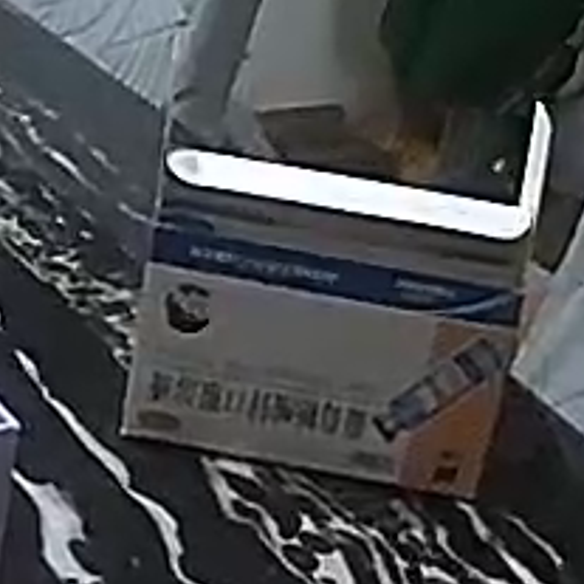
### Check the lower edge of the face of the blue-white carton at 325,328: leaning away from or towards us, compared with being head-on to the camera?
Away

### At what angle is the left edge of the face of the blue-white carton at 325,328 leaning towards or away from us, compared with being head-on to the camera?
0°

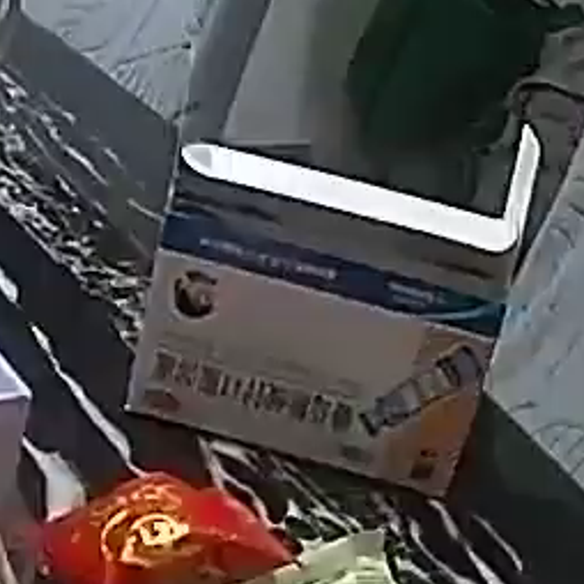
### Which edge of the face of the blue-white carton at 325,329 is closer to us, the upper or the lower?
Upper

